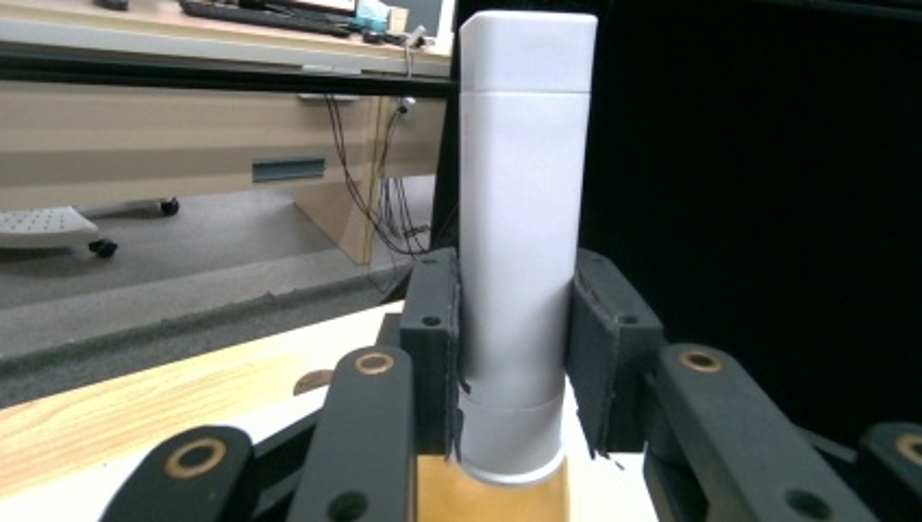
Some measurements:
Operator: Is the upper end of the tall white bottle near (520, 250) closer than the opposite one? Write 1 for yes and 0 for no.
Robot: 1
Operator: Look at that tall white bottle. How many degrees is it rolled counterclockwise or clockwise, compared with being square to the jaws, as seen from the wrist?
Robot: 0 degrees
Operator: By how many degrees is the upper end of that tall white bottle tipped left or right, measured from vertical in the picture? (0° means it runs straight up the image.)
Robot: 2 degrees right
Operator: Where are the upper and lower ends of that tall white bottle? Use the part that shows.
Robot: (529, 10) and (510, 484)
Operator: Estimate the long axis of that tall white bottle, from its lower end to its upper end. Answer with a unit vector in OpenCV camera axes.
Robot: [0.00, -0.96, -0.28]
